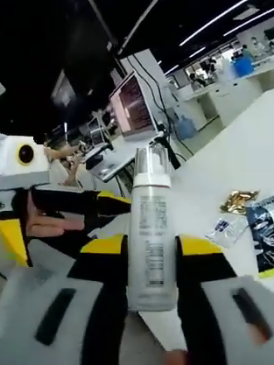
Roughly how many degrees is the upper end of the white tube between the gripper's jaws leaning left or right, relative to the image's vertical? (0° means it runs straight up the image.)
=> 0 degrees
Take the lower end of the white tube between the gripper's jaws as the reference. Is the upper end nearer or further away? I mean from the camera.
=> further away
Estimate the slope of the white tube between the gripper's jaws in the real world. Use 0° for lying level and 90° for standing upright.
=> 31 degrees
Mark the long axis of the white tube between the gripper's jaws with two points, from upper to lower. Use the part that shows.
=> 151,147 and 151,310
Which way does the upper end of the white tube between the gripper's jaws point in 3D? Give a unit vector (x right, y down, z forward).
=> (0.05, -0.86, 0.50)
